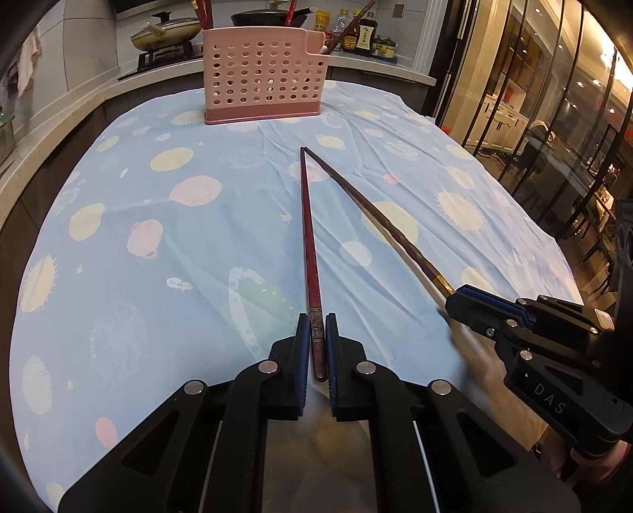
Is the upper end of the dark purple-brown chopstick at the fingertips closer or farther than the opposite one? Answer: farther
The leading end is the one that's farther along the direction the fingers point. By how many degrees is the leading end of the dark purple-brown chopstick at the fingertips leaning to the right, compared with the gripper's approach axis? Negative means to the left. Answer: -6
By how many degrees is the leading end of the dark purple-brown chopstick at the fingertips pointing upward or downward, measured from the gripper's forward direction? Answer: 36° up
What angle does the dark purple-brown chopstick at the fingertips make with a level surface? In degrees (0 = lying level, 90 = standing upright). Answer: 2°
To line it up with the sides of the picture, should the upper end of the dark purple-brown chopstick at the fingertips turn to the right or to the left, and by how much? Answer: turn it 5° right
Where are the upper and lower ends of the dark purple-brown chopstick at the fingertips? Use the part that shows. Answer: <301, 147> and <321, 381>
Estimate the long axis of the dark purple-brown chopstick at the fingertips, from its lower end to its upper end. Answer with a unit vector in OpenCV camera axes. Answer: [-0.08, -0.78, 0.62]
